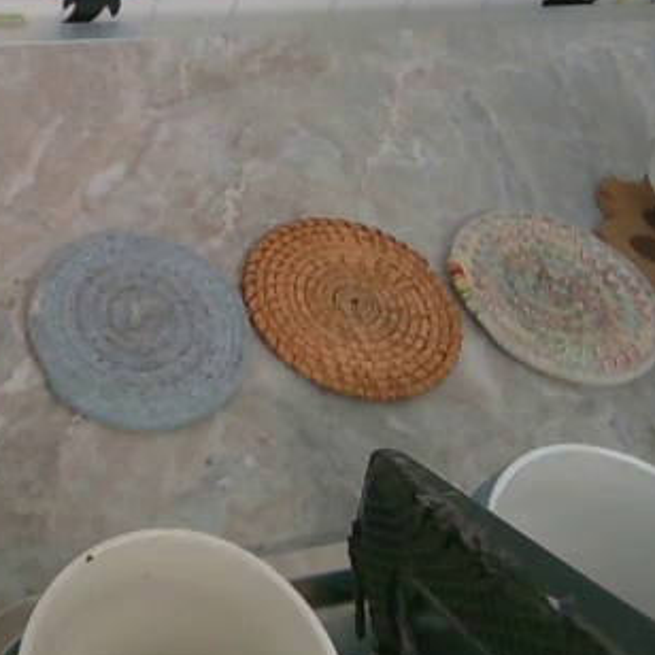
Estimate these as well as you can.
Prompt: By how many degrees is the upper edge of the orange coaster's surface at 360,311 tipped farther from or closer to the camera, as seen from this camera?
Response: Farther by 38 degrees.

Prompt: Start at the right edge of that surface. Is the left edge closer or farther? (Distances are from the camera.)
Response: Closer.

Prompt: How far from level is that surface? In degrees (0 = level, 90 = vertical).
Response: 1 degree.

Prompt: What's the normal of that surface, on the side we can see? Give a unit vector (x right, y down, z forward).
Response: [0.33, -0.55, -0.76]

